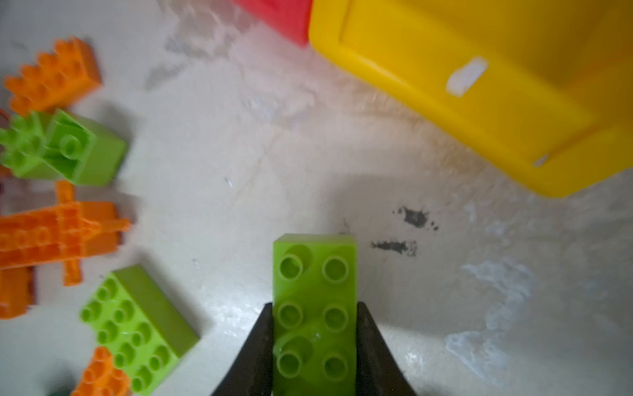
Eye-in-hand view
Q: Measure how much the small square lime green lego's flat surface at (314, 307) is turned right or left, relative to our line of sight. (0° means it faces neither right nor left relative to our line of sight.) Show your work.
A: Normal (right, down, forward): x=-0.04, y=-0.05, z=-1.00
Result: Left by 3°
